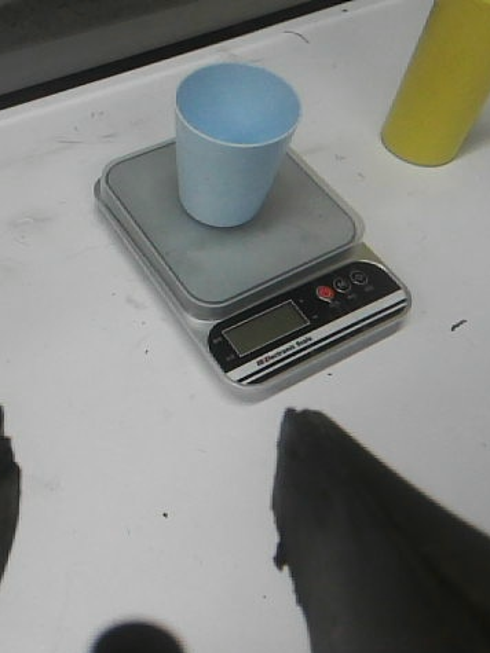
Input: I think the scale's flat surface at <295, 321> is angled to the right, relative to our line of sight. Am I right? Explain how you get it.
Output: Normal (right, down, forward): (0.22, -0.47, -0.85)
Result: yes
